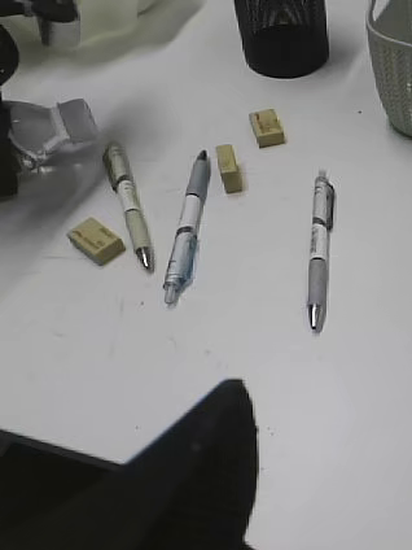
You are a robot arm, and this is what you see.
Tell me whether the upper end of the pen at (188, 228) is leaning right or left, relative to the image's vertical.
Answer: right
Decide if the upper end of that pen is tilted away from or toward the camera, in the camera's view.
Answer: away
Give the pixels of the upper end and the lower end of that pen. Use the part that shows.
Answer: (205, 151) and (172, 305)
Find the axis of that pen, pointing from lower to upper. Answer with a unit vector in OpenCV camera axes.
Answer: x=0.14, y=-0.78, z=0.61
